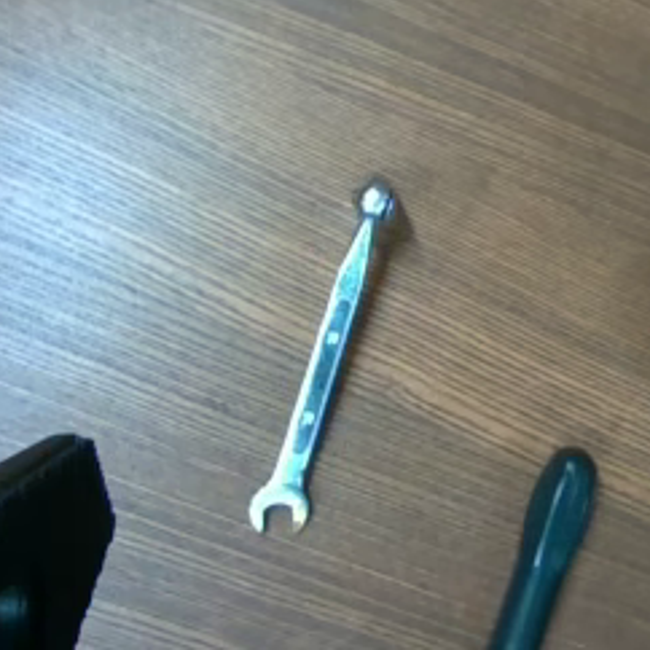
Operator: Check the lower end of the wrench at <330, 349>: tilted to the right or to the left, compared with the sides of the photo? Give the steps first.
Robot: Ends: lower <272, 534>; upper <383, 180>
Result: to the left
